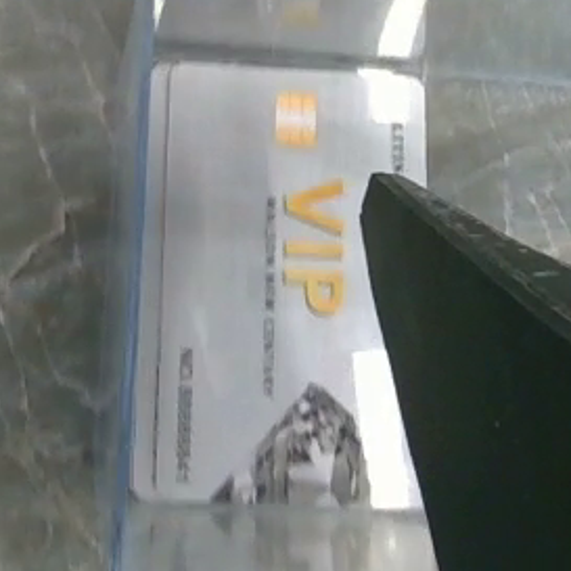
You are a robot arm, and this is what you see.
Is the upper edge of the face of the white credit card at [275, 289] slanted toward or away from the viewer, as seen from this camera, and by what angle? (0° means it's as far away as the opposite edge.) 0 deg.
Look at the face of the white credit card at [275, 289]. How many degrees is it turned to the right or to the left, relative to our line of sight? 13 deg to the right.
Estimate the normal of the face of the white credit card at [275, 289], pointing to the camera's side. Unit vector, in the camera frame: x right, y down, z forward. [0.24, -0.01, -0.97]
